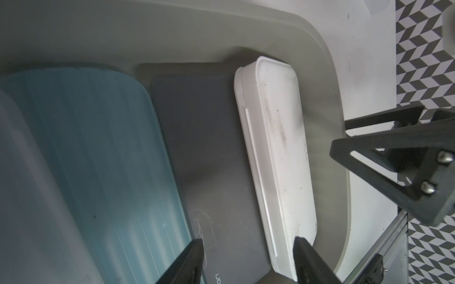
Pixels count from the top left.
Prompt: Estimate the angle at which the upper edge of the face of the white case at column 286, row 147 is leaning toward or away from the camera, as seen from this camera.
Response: 0°

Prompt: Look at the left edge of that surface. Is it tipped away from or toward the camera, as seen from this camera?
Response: Toward

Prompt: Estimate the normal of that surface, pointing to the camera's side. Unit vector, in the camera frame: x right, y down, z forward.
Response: x=0.59, y=-0.02, z=-0.80

